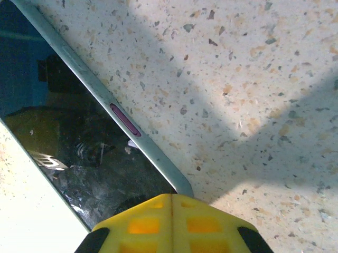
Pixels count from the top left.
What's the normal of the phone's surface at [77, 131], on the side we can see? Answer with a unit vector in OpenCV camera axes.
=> [-0.40, 0.24, -0.89]
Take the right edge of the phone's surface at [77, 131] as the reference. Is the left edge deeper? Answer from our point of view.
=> Yes.
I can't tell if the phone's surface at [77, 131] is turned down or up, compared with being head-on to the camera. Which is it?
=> Down.
